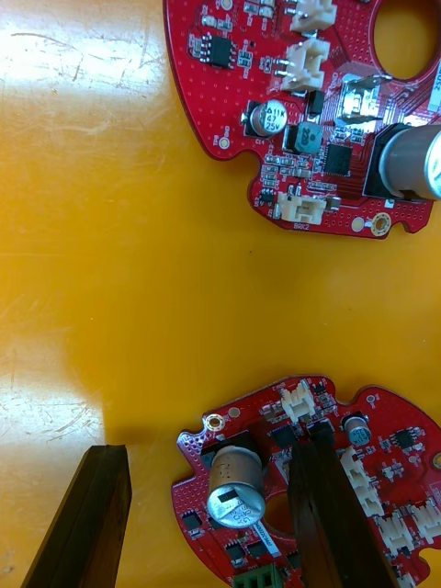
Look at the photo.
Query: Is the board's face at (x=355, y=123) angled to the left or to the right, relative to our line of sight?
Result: Right.
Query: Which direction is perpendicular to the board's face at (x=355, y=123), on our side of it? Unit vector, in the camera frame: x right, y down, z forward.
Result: x=0.28, y=0.31, z=-0.91
